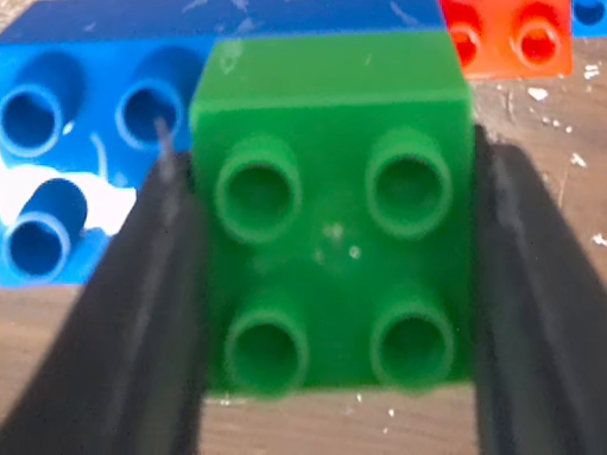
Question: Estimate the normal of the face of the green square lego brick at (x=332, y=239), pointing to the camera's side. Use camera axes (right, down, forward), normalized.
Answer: x=-0.01, y=0.39, z=-0.92

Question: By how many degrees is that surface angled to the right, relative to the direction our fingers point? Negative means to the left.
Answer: 0

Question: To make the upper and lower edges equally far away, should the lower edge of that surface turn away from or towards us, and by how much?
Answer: Turn it 23° towards us.

